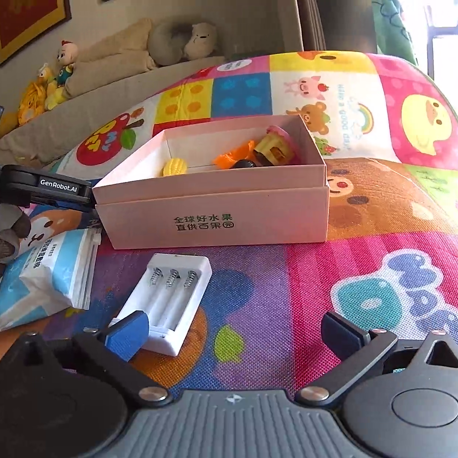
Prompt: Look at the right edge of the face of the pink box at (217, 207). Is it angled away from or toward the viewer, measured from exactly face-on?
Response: Toward the viewer

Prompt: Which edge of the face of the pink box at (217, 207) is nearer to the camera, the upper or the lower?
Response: The upper edge

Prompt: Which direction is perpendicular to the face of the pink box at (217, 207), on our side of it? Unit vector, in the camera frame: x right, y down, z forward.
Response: (-0.11, 0.53, -0.84)

